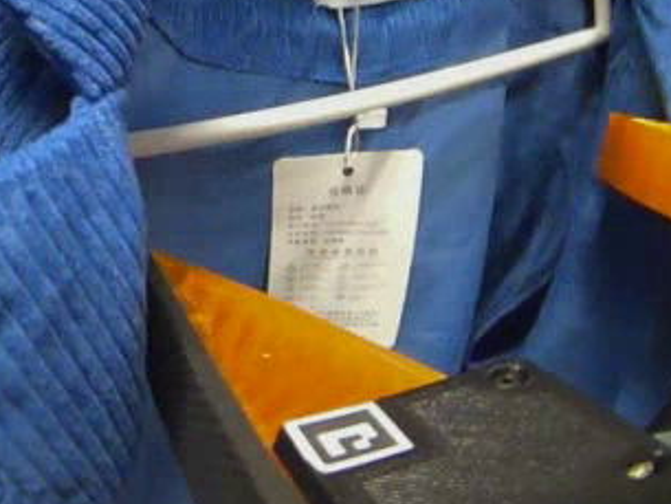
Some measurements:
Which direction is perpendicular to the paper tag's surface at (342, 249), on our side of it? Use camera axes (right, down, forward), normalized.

[0.13, 0.54, -0.83]

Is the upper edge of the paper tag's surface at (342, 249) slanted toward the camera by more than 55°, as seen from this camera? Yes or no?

No

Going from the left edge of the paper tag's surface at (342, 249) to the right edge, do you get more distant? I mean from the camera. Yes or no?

Yes

